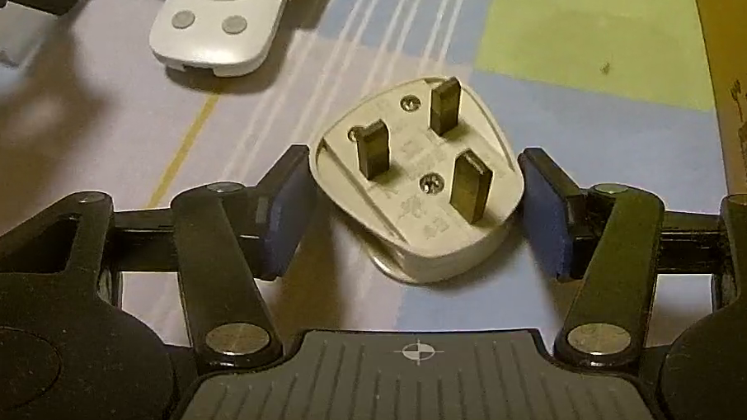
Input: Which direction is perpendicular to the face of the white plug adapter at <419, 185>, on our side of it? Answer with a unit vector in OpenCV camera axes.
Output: x=-0.06, y=-0.46, z=-0.89
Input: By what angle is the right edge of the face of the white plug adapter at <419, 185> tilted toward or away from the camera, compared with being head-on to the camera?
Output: 0°.
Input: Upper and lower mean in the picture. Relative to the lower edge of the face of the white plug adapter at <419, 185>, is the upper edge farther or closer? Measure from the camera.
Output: Farther.
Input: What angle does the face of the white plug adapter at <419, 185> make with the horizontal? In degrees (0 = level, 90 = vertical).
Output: 3°.
